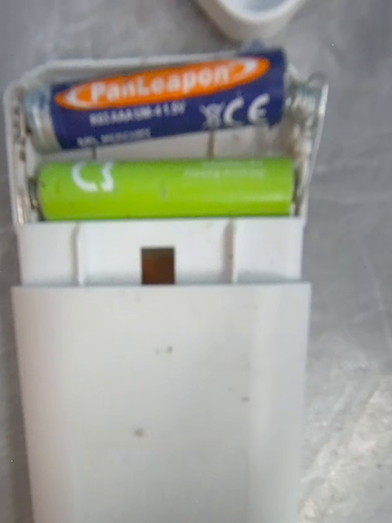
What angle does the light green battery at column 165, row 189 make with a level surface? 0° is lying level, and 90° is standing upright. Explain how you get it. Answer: Ends: right column 294, row 185; left column 36, row 194
Axis, left to right (right, down, forward): [1.00, -0.02, 0.03]
Up: [0.04, -0.01, -1.00]
Result: 1°
